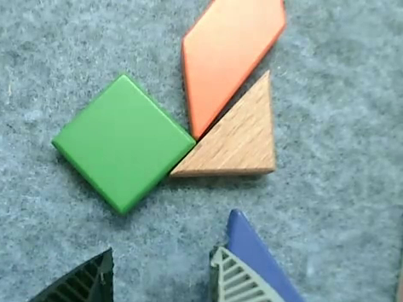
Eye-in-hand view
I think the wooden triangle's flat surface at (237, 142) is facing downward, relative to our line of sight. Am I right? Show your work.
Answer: Normal (right, down, forward): (0.15, -0.24, -0.96)
Result: No
